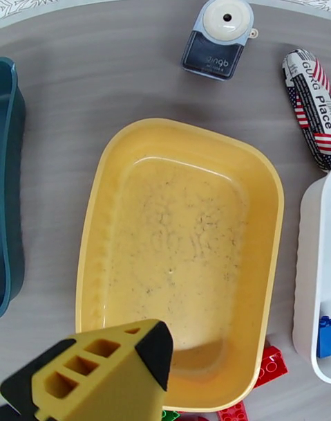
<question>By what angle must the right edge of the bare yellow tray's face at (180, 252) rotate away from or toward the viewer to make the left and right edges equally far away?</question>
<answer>Turn it toward the viewer by 8 degrees</answer>
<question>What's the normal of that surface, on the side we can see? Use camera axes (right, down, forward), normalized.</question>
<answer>x=0.08, y=-0.09, z=-0.99</answer>
